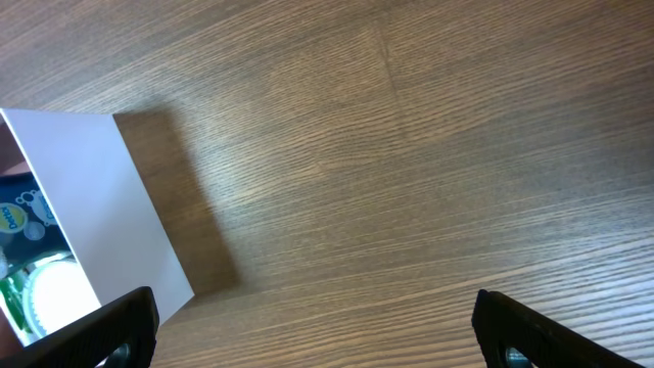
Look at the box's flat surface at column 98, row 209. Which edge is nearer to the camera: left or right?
The left edge.
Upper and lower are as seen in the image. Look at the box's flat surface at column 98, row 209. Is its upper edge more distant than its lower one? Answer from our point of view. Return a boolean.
True
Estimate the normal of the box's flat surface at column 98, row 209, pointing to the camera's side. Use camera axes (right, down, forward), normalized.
x=0.92, y=-0.35, z=-0.19
